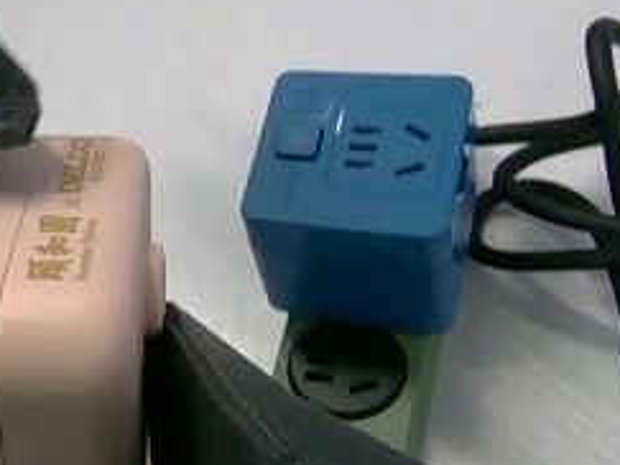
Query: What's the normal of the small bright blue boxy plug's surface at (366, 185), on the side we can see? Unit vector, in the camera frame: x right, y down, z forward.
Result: (-0.13, -0.53, -0.84)
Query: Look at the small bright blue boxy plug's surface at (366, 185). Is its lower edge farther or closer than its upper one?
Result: closer
